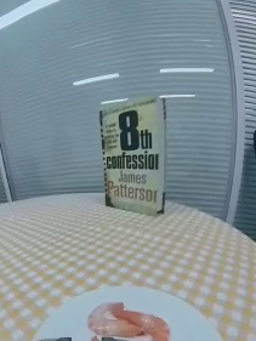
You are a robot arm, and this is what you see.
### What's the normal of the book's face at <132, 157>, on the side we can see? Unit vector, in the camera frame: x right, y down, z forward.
[-0.65, 0.08, -0.76]

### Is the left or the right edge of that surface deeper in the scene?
Left.

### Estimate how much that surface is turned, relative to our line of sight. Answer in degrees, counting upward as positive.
-2

